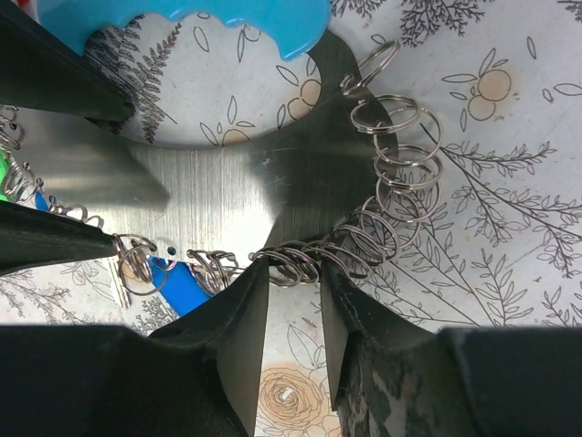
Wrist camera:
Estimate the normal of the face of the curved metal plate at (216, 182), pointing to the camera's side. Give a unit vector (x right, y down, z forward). [-0.24, 0.28, -0.93]
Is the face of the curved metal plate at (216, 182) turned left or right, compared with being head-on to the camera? left
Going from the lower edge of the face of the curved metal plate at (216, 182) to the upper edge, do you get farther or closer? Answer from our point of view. closer
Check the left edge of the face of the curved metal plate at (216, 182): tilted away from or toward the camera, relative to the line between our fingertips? away
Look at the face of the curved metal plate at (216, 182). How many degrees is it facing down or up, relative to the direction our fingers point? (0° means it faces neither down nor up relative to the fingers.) up by 32°
